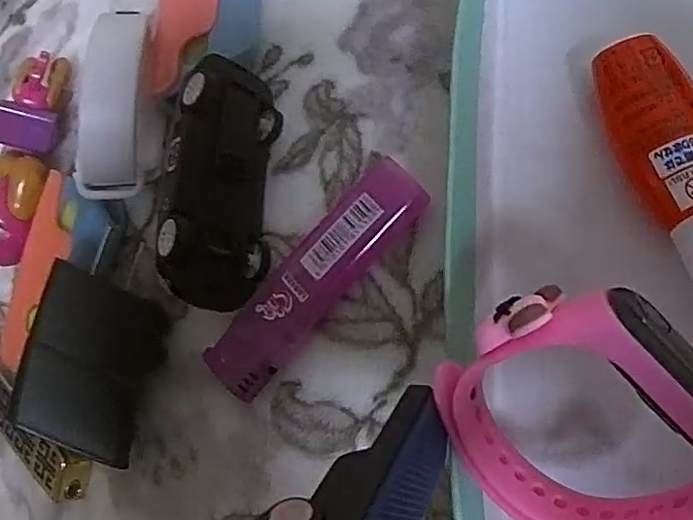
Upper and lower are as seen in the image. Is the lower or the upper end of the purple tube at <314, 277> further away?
The lower end.

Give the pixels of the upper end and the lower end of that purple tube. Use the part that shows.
<411, 176> and <222, 383>

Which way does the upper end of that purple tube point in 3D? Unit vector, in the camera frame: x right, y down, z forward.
x=0.69, y=-0.72, z=-0.09

